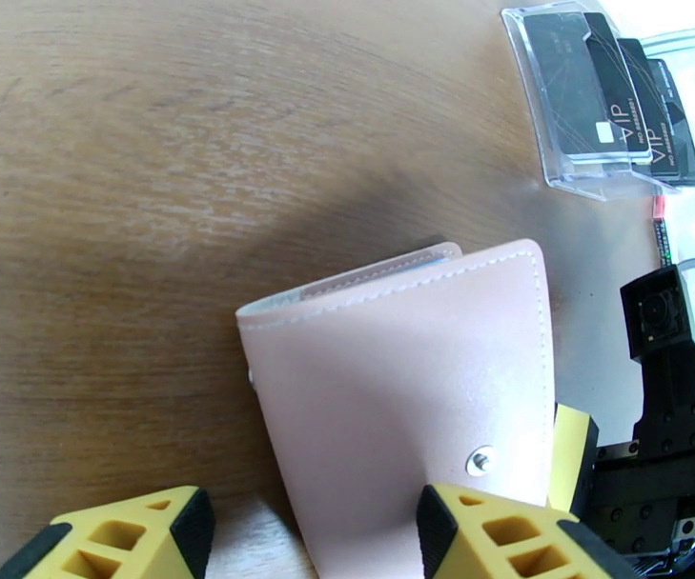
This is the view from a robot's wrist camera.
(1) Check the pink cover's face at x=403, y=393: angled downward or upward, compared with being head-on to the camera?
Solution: downward
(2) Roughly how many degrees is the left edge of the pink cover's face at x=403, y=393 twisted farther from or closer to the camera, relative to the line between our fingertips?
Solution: closer to the camera by 5°
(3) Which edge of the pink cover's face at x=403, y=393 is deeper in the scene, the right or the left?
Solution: the right edge
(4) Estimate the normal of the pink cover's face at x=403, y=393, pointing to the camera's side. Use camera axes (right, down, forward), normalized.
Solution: x=0.16, y=0.10, z=-0.98
